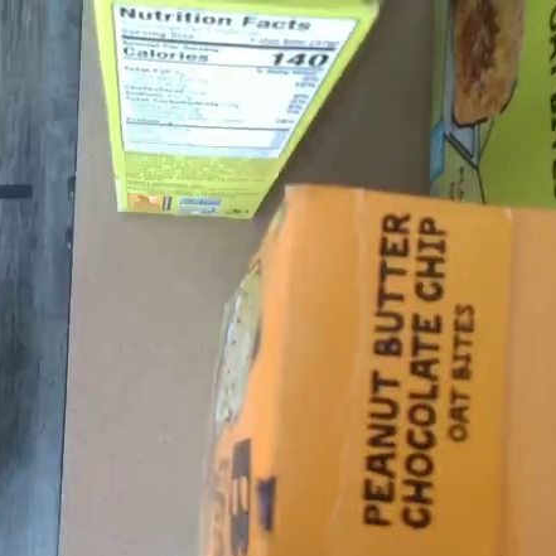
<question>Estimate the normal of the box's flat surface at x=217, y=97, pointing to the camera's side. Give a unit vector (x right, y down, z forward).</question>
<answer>[-0.02, 0.99, -0.16]</answer>
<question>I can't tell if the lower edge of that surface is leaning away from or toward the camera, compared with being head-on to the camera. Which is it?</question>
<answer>away from the camera</answer>
